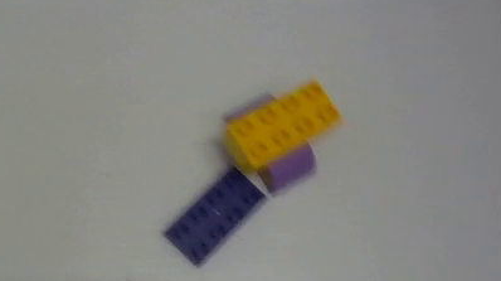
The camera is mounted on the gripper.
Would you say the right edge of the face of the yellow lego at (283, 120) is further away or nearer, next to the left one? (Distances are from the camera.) Further away
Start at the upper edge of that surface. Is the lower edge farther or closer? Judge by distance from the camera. Closer
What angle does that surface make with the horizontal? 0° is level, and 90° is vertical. 4°
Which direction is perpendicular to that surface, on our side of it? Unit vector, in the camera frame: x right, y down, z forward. (0.25, -0.31, -0.92)
